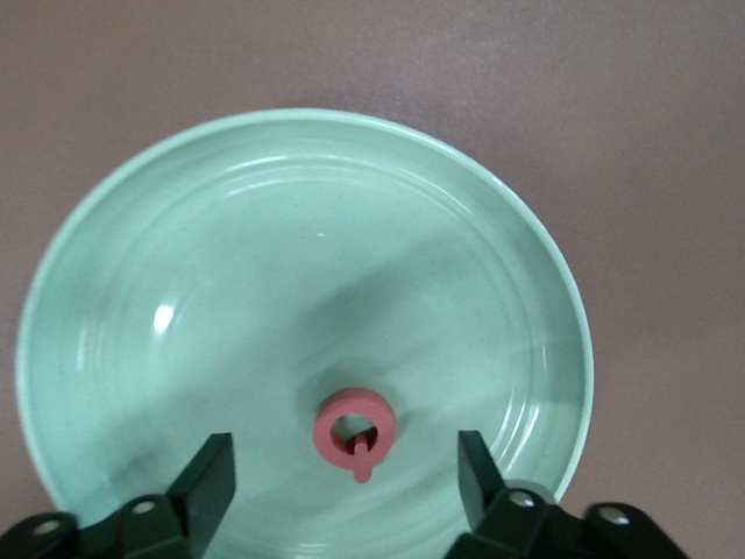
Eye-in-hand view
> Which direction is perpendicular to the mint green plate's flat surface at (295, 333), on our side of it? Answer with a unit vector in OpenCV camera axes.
x=0.02, y=0.23, z=-0.97
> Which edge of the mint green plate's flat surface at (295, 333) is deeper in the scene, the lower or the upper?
the lower edge
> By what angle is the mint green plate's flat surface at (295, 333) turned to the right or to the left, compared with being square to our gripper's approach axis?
1° to the right
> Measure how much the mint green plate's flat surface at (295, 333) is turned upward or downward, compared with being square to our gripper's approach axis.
7° downward
